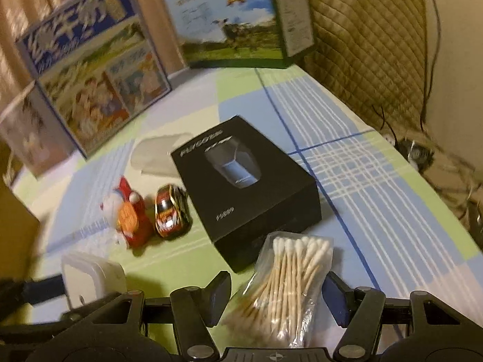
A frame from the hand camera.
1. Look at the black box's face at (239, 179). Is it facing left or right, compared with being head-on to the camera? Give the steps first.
Normal (right, down, forward): (-0.29, -0.68, -0.67)
Result: left
